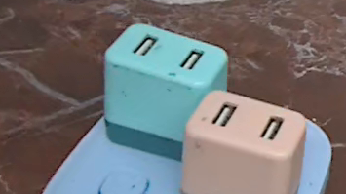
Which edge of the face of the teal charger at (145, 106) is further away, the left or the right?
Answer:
left
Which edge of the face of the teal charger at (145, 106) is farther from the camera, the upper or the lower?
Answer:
lower
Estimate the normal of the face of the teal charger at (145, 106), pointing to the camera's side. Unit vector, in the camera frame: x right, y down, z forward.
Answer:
(-0.45, 0.57, -0.69)
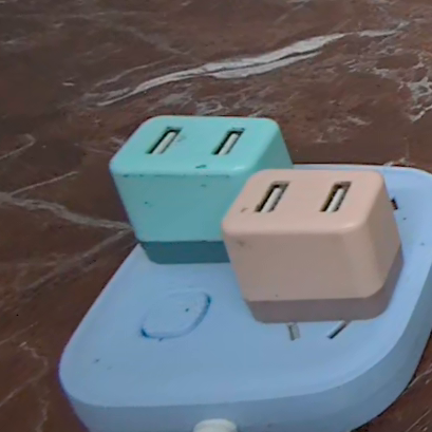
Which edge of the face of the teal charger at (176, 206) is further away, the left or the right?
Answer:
left
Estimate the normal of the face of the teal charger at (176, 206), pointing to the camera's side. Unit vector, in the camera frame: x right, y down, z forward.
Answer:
(-0.40, 0.69, -0.61)
